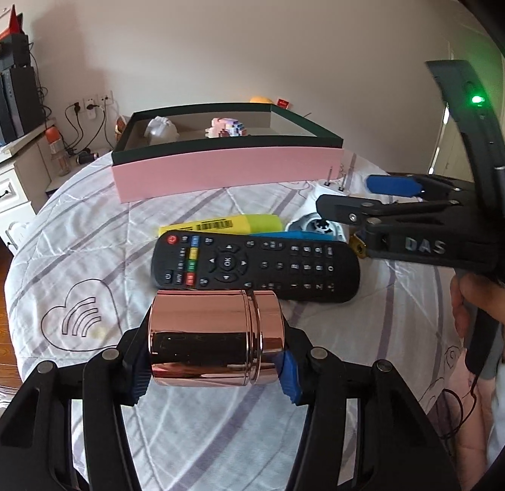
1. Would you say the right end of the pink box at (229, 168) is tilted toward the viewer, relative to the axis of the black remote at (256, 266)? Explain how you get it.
Ends: right (344, 164); left (114, 186)
Axis, left to right (right, down, forward): x=0.94, y=-0.16, z=0.29
Other ends: right (360, 274); left (152, 256)
Other axis, left to right: x=0.99, y=0.09, z=0.05
Result: Nope
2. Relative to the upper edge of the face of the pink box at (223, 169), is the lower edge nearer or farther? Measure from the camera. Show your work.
Normal (right, down, forward): x=0.32, y=0.66, z=-0.68
Result: Farther
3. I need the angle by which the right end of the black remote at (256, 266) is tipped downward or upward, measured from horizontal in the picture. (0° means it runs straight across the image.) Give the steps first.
Ends: right (360, 274); left (152, 256)
Result: Down by 5°
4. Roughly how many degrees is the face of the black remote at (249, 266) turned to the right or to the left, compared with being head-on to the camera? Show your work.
Normal (right, down, forward): x=0.08, y=-0.40, z=-0.91
Result: Right by 4°
